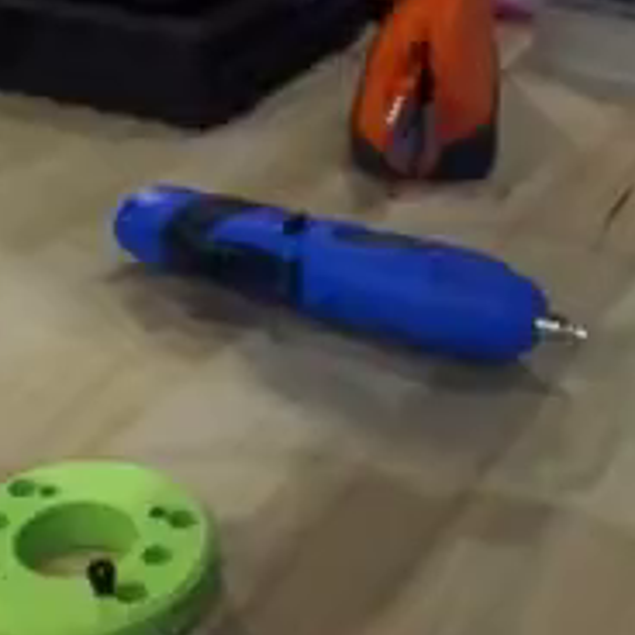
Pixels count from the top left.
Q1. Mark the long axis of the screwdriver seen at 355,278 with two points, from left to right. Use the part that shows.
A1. 114,214 and 584,338

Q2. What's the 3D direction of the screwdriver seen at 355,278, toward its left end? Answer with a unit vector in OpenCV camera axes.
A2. (-0.86, -0.23, 0.46)

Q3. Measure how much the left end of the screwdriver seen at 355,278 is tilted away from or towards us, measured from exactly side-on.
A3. 27 degrees away from us.

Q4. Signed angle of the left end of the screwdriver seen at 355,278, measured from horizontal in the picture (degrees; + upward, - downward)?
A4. 15

